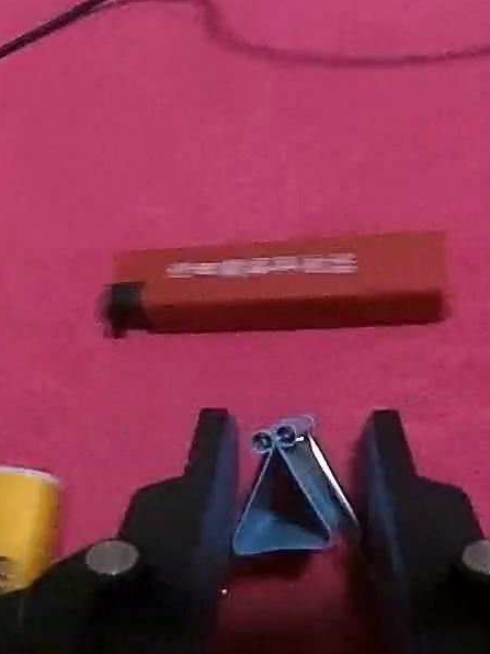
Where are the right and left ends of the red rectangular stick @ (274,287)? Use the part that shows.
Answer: (448,278) and (99,295)
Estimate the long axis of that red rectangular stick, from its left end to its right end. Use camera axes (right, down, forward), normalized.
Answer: x=0.97, y=-0.03, z=-0.24
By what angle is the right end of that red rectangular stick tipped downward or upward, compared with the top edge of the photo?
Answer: up by 3°
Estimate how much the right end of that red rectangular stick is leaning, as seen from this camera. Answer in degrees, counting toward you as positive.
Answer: 12
